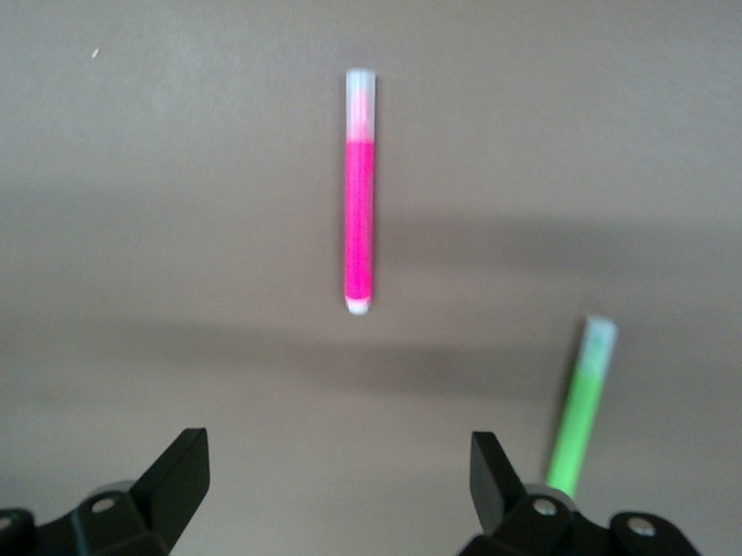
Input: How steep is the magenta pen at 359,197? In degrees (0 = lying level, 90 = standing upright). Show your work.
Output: Ends: lower 358,314; upper 360,69
Axis, upper to lower (right, down, forward): (-0.01, 0.97, 0.24)
Up: (-0.02, 0.27, -0.96)
Result: 1°
